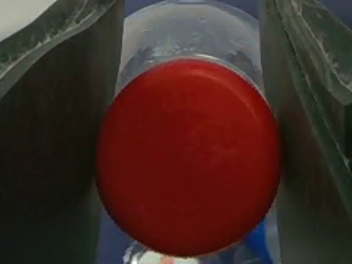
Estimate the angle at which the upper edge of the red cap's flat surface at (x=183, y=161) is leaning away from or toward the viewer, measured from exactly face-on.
toward by 5°
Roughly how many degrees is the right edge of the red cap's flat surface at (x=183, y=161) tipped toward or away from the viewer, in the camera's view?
toward by 2°
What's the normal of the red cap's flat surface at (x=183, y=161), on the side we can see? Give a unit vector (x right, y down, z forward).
(-0.05, 0.05, -1.00)
